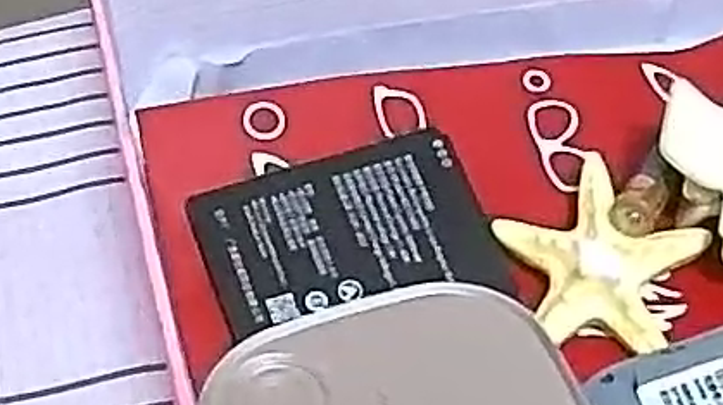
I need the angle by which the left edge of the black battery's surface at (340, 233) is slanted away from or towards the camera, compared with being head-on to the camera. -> towards by 4°
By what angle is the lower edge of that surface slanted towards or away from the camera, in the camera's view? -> towards by 34°
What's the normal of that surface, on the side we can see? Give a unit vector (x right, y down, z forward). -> [0.07, -0.57, -0.82]
